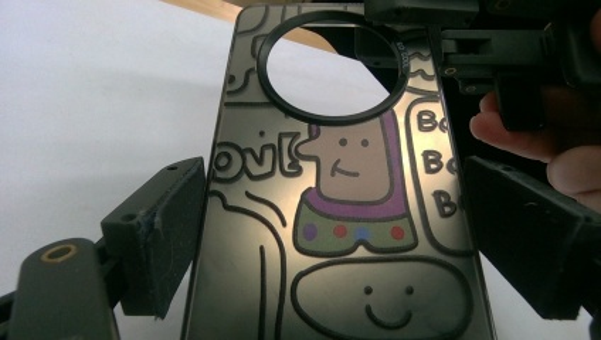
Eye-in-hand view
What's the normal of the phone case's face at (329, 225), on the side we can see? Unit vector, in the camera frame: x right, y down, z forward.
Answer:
(-0.05, -0.36, -0.93)
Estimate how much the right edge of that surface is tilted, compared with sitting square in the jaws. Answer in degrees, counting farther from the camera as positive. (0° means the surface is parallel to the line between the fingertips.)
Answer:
-3
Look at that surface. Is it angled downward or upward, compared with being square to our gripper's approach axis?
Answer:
up
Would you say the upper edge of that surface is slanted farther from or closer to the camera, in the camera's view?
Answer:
farther
